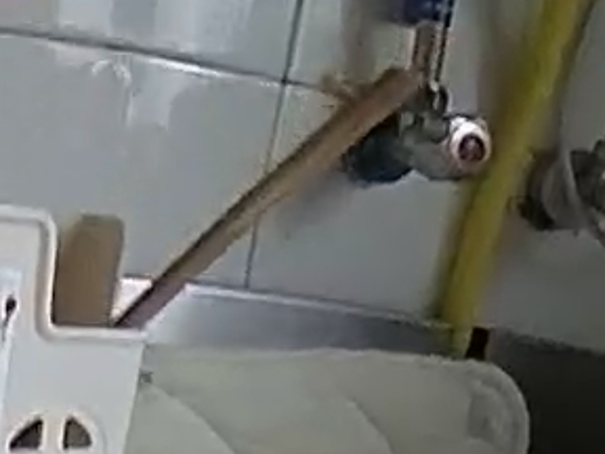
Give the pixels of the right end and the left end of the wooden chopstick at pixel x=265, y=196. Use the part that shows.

x=416, y=69 and x=120, y=330

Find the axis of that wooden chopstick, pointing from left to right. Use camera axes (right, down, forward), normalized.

x=0.73, y=-0.68, z=-0.05

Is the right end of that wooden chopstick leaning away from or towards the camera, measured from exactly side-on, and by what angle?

Towards the camera by 3°

